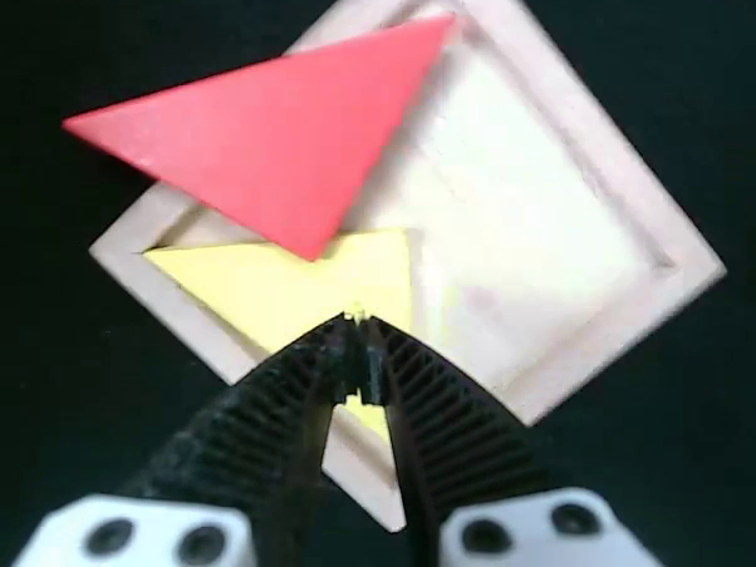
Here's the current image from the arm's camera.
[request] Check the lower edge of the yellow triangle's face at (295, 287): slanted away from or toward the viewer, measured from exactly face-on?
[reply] Away from the viewer
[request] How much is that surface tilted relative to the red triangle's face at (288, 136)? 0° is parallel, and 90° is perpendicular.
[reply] 4°
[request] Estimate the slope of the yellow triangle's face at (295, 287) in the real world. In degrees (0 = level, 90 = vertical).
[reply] 2°
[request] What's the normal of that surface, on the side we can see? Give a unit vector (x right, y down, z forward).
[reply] (0.04, 0.27, -0.96)
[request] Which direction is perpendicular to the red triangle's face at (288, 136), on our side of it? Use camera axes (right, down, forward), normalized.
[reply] (0.10, 0.30, -0.95)
